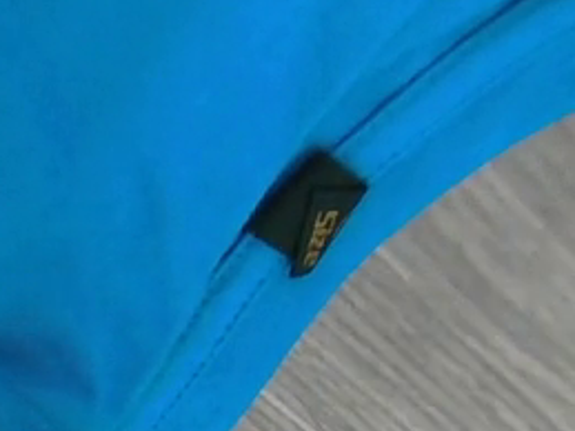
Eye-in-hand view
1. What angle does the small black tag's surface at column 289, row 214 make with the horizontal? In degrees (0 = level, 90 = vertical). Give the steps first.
Normal (right, down, forward): x=0.33, y=0.34, z=-0.88
Up: x=0.41, y=0.27, z=-0.87
Result: 6 degrees
